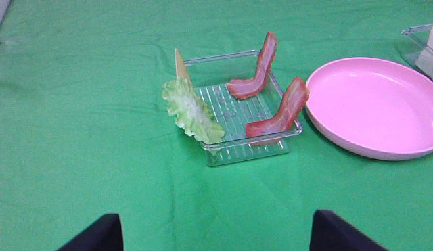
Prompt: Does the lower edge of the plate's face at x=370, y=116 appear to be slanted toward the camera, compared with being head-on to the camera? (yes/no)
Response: Yes

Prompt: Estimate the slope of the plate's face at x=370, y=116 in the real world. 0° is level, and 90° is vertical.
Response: 2°

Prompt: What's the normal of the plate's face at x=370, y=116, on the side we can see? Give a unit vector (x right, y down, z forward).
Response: [-0.01, -0.68, -0.73]

